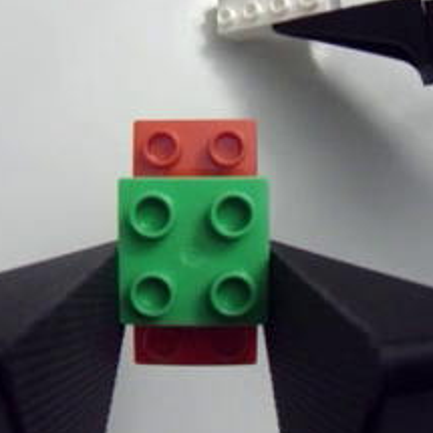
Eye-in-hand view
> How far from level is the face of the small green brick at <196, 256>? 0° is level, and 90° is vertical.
12°
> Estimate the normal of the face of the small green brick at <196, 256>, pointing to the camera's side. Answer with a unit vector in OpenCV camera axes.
[0.02, -0.10, -0.99]
